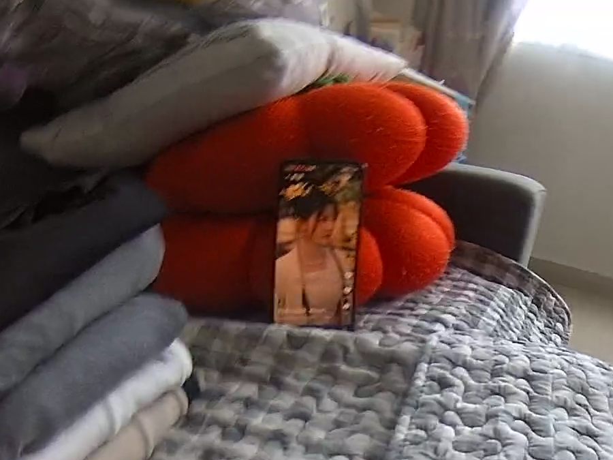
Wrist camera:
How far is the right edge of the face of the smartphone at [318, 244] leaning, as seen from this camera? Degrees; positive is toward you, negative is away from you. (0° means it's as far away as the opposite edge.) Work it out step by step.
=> Normal (right, down, forward): (0.01, -0.02, -1.00)
Result: -2
